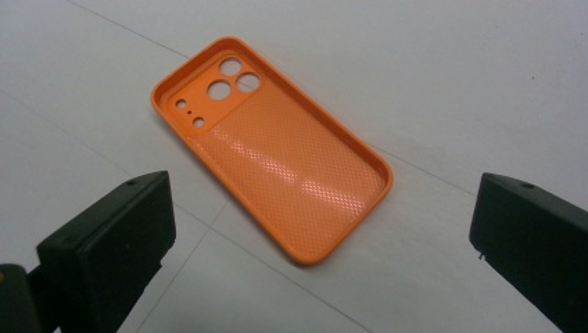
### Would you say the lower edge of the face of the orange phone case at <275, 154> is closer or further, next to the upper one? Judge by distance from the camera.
closer

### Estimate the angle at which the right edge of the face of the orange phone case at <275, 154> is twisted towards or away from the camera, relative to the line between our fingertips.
4° towards the camera

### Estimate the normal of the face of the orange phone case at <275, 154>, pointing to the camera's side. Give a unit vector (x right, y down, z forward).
[-0.06, -0.36, -0.93]

